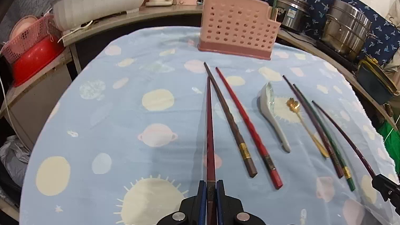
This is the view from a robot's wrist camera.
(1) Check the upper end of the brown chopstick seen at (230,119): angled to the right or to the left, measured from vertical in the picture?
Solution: to the left
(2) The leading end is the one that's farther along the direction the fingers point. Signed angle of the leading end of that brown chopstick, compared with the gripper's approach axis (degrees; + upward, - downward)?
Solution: 39
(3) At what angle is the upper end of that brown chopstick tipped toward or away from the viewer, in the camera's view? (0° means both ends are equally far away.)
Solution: 47 deg away from the viewer
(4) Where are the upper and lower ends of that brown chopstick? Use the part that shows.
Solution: (204,62) and (254,176)
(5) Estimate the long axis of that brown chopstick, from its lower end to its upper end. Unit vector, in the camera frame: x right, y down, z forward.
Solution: (-0.19, -0.68, 0.71)
